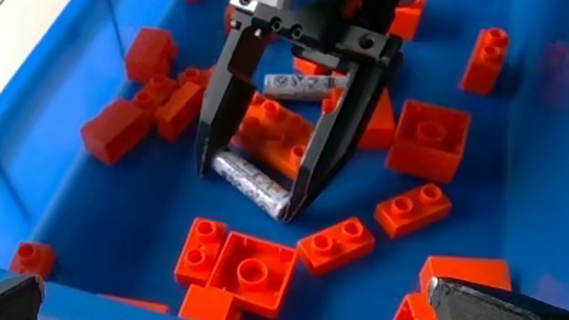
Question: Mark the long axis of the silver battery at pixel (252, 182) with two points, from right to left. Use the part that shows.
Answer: (287, 210) and (216, 155)

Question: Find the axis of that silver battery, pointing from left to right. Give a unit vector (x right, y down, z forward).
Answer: (0.73, 0.54, -0.41)

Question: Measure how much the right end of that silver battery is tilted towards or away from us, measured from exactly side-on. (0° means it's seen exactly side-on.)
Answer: towards us by 25 degrees

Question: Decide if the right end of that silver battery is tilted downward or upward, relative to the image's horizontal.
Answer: downward

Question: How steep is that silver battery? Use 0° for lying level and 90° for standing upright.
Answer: 0 degrees

